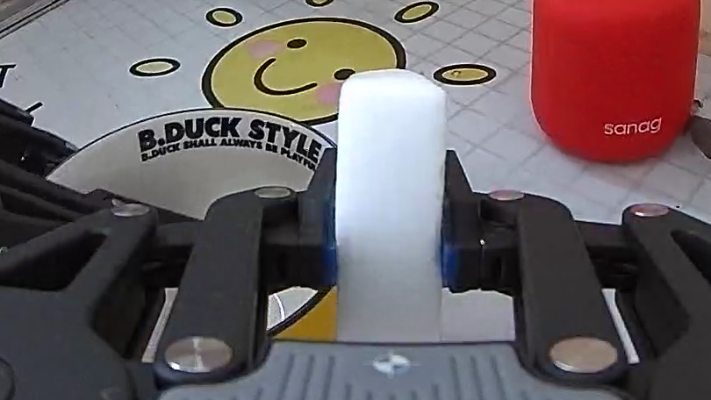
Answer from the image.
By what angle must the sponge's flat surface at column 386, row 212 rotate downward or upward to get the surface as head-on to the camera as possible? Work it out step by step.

Normal (right, down, forward): (-0.04, 0.15, -0.99)
Result: turn it 10° up

